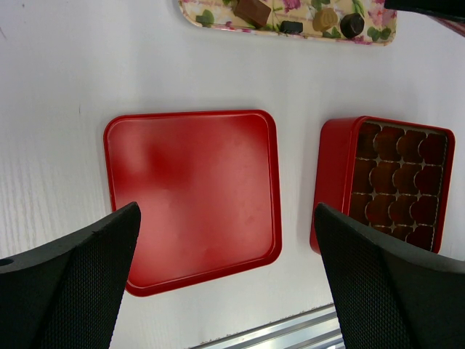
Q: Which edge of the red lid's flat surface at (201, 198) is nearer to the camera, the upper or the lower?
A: Upper.
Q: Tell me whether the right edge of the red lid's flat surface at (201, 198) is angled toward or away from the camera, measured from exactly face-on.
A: Away.
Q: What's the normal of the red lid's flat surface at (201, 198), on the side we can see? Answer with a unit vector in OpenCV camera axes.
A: x=0.38, y=0.11, z=-0.92
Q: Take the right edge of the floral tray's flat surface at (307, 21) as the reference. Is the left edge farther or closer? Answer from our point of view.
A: Closer.
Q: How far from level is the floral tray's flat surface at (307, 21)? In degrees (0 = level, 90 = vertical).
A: 1°.
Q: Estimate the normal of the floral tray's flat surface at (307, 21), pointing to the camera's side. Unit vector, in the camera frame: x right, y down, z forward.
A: x=0.38, y=0.13, z=-0.91
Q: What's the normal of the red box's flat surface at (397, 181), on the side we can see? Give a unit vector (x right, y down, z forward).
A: x=0.35, y=0.12, z=-0.93
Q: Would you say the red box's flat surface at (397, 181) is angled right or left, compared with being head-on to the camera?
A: Right.
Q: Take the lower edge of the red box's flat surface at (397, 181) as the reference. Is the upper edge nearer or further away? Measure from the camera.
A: Nearer.
